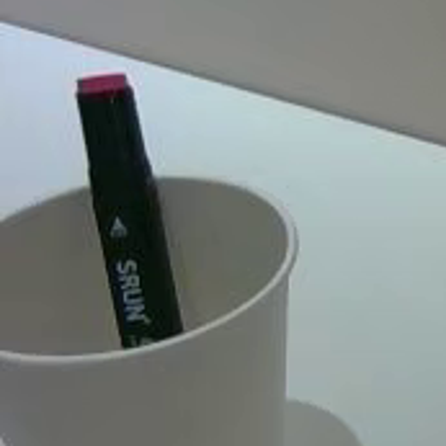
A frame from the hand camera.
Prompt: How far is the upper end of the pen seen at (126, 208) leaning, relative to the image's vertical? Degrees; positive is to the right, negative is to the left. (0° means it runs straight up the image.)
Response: -11

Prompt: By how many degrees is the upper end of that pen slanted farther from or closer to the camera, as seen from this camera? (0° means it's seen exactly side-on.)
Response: Closer by 2°.

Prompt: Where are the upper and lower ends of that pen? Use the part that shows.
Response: (101, 74) and (152, 342)

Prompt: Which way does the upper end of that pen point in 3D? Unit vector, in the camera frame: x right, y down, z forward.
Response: (-0.19, -0.98, -0.05)

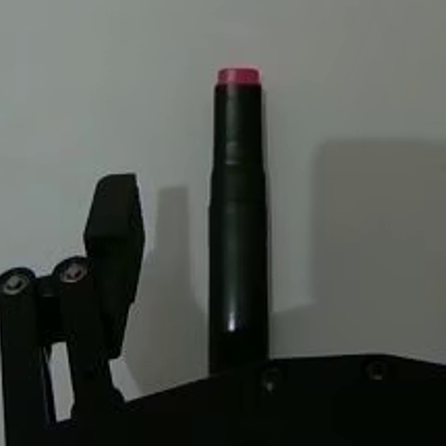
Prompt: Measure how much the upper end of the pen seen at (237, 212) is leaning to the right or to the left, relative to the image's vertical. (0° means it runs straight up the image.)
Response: Right by 1°.

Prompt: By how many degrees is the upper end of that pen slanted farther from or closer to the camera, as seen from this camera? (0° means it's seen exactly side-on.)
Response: Farther by 5°.

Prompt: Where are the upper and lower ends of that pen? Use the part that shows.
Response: (238, 69) and (235, 369)

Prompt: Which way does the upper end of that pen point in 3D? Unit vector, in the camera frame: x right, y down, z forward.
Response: (0.01, -1.00, 0.07)

